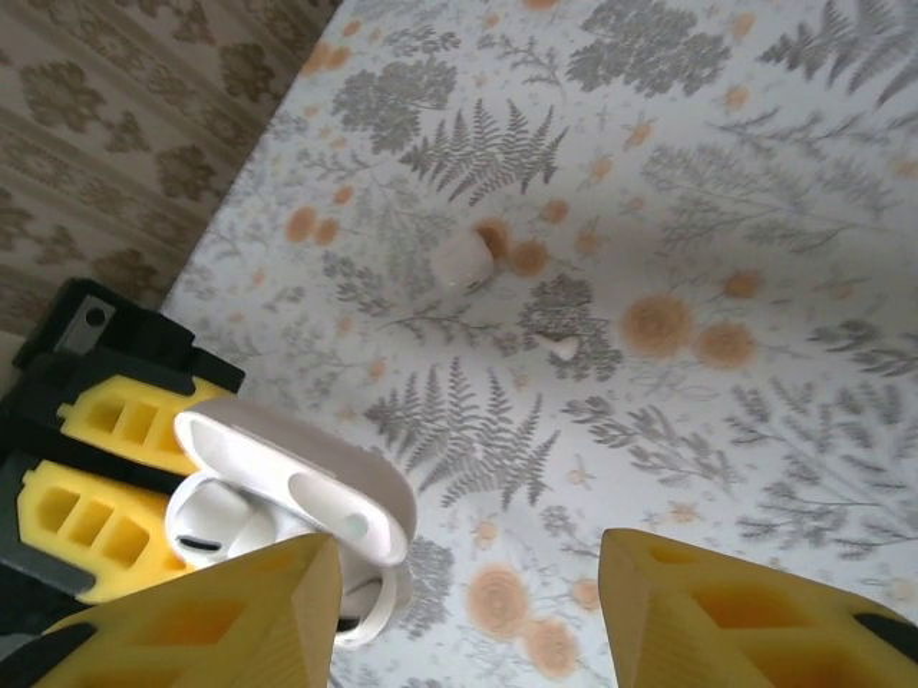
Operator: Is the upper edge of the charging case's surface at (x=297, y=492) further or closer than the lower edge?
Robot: Closer
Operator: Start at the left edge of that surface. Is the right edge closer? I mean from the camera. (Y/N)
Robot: Y
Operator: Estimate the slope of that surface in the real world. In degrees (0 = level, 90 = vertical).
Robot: 46°
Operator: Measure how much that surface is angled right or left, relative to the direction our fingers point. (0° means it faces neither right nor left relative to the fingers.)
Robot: 25° left
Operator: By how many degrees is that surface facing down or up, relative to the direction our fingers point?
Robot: 6° down
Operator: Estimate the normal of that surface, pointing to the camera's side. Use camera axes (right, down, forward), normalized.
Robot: (-0.42, 0.48, -0.77)
